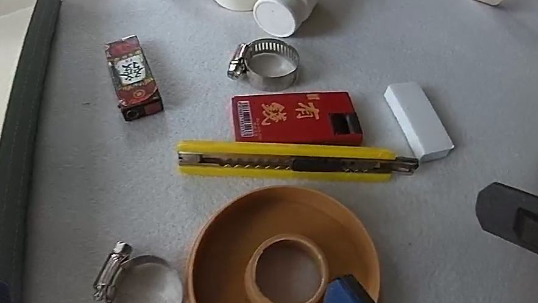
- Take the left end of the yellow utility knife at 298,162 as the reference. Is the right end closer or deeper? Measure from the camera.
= Deeper.
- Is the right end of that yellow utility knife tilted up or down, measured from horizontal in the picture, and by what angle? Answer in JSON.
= {"direction": "down", "degrees": 3}
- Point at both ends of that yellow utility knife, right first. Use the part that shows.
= 418,168 and 176,157
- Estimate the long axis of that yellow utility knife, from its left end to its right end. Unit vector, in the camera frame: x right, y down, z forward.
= x=1.00, y=0.04, z=0.09
